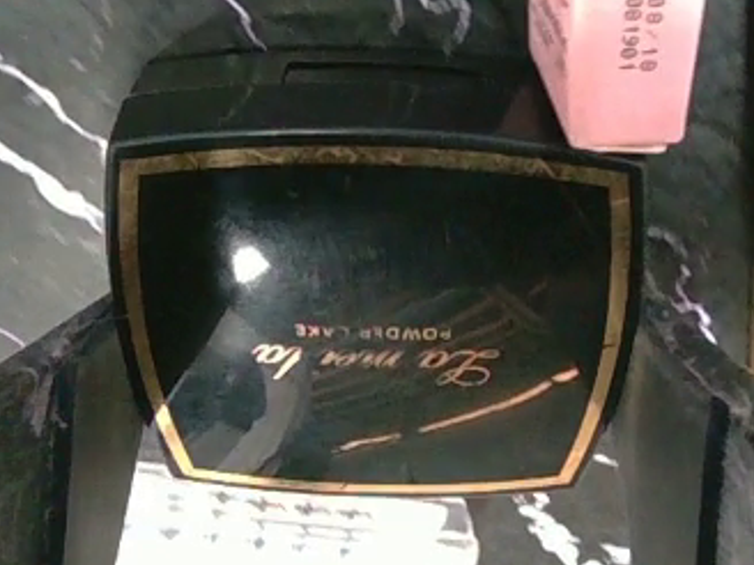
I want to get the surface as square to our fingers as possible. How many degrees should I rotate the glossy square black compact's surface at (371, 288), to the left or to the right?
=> turn it left by 1 degree
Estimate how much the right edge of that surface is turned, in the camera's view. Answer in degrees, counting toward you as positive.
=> 1
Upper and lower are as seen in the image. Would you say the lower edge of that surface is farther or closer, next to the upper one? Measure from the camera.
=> farther
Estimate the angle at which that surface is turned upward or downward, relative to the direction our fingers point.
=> up by 17 degrees
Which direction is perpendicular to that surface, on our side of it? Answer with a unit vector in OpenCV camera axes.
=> x=-0.01, y=0.61, z=-0.79
